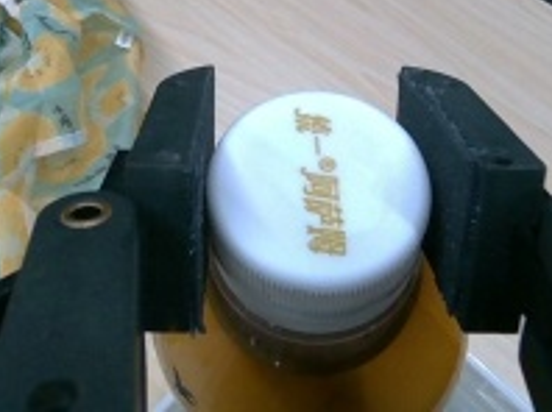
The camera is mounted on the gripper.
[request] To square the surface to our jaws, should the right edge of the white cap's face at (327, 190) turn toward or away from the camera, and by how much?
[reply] 0°.
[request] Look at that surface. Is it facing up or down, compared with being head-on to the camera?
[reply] Up.
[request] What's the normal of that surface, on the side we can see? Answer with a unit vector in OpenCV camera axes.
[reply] [0.03, -0.51, -0.86]
